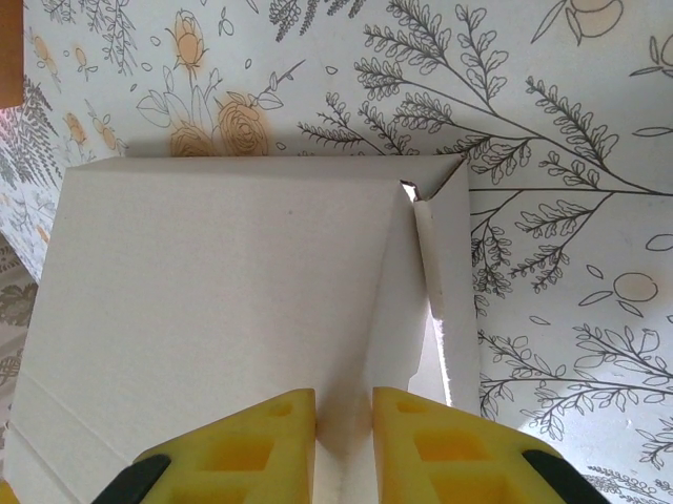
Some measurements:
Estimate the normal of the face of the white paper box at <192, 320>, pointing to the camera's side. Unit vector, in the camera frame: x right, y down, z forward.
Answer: [-0.59, -0.13, -0.80]
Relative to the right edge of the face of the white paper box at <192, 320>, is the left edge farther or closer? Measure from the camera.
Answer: farther
